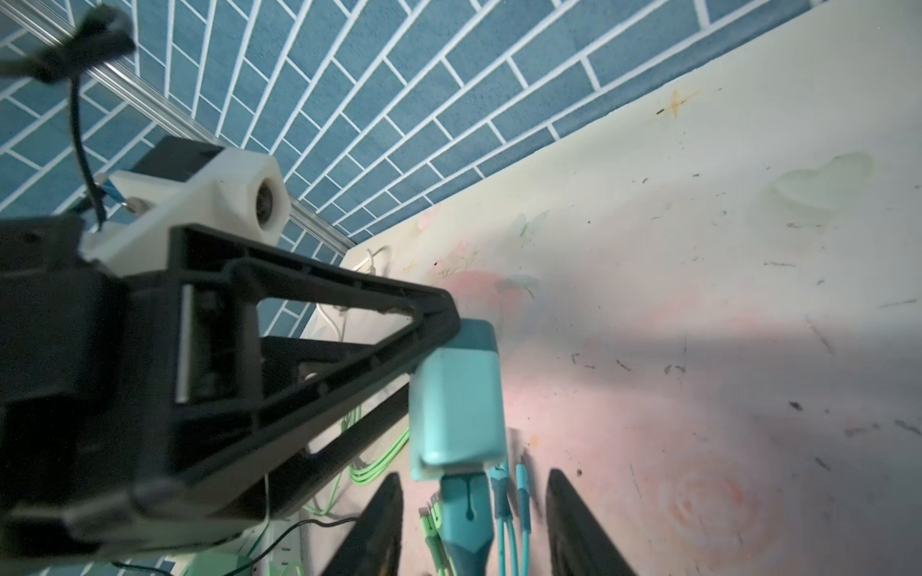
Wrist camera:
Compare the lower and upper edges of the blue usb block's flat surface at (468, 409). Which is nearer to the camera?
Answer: Lower.
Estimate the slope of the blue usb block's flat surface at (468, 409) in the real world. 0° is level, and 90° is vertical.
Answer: 55 degrees.
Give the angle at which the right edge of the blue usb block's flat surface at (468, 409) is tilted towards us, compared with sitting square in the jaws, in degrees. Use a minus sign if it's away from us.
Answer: -12
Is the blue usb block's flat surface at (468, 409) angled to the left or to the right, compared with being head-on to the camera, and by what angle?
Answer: 13 degrees right.
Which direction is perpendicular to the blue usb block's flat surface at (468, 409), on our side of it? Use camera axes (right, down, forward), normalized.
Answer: (0.20, -0.51, -0.83)
